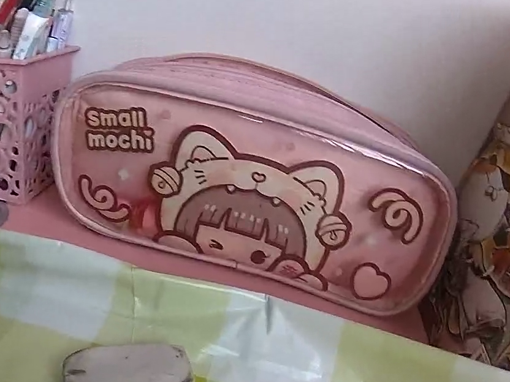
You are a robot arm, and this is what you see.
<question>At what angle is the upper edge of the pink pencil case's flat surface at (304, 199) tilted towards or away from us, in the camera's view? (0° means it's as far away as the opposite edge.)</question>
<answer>21 degrees towards</answer>
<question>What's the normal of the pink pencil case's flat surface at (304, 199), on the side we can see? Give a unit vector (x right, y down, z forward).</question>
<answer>(0.01, 0.34, -0.94)</answer>
